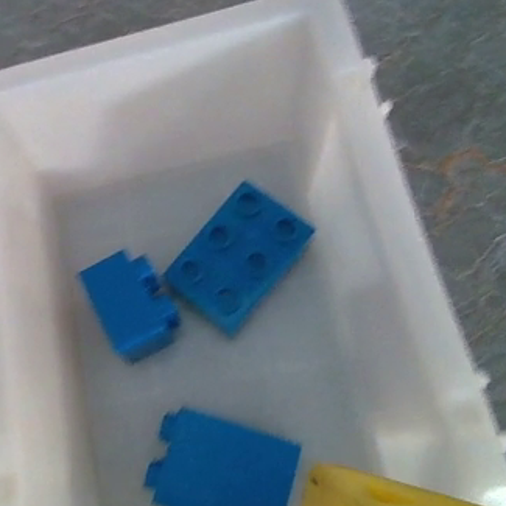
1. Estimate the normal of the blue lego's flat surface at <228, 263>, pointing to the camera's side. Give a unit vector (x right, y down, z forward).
[0.07, -0.26, -0.96]
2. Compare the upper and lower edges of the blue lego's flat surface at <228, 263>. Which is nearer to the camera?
Lower
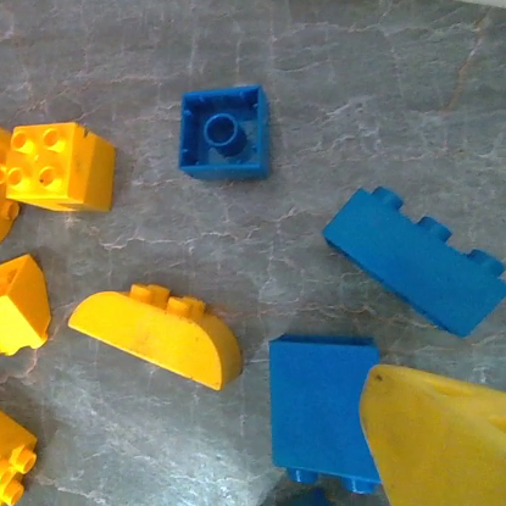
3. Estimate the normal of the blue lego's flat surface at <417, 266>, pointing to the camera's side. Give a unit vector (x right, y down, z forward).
[-0.19, -0.08, -0.98]
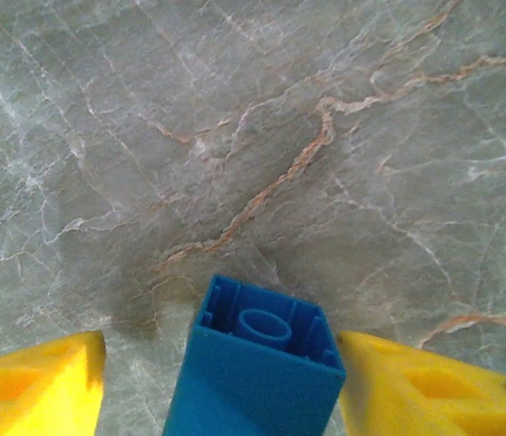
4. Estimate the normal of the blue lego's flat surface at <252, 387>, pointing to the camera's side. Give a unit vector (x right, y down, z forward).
[-0.04, 0.14, -0.99]
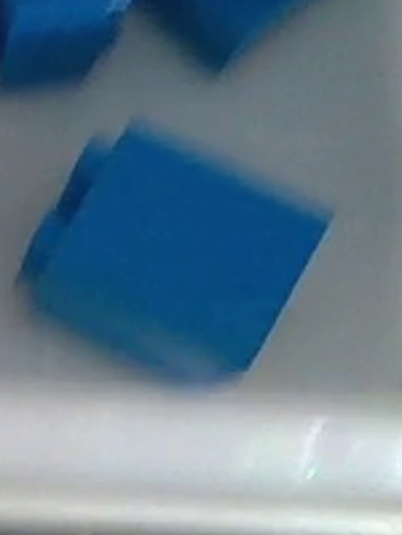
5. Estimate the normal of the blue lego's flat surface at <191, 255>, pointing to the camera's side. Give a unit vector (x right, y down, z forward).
[0.24, -0.22, -0.95]
